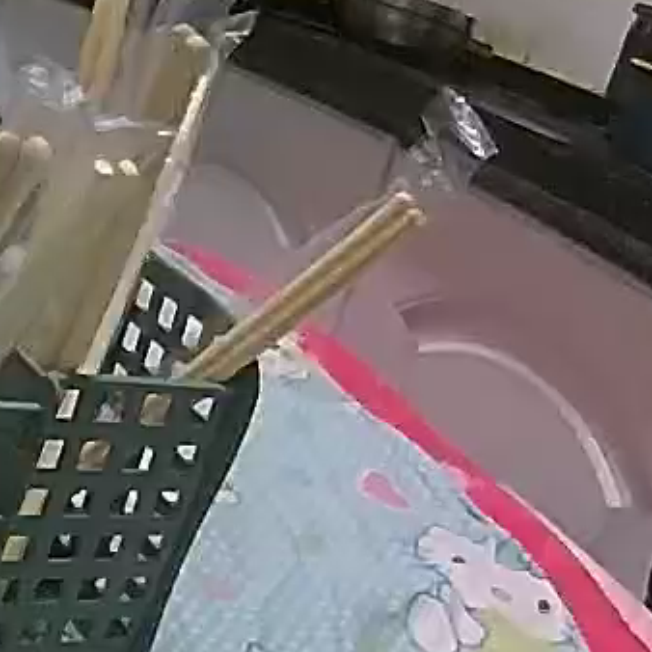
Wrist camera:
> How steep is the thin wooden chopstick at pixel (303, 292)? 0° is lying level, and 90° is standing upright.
59 deg
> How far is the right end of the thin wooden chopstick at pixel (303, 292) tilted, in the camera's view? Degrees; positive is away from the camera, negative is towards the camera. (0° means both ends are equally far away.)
-9
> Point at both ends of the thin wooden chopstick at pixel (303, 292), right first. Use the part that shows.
(414, 196) and (189, 387)
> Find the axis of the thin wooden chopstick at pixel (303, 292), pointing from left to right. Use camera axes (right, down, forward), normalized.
[0.77, -0.62, -0.15]
